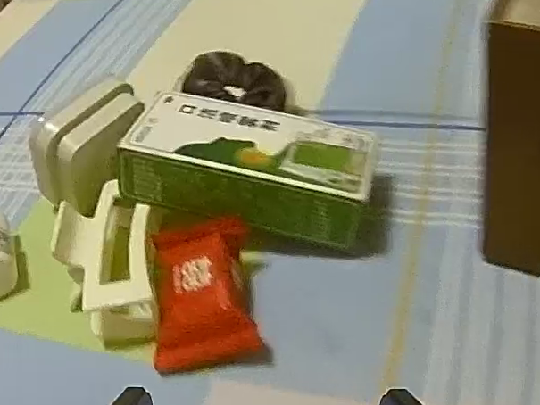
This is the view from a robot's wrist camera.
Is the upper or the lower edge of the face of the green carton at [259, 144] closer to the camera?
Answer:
lower
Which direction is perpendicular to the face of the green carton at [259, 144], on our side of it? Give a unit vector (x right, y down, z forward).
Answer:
[0.08, -0.76, -0.64]
